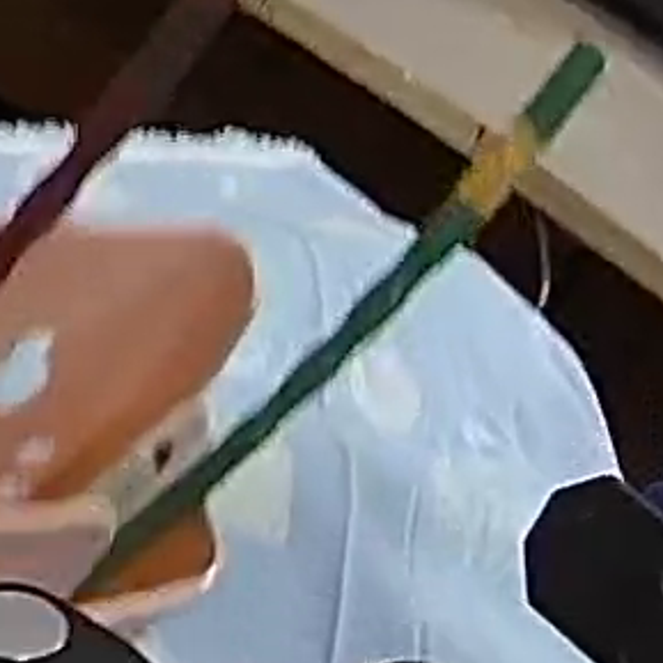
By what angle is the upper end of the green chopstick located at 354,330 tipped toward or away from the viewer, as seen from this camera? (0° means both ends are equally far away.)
toward by 4 degrees

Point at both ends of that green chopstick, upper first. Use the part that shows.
596,45 and 80,586

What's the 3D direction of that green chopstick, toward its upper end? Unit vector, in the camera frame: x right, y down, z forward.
x=0.72, y=-0.69, z=-0.08

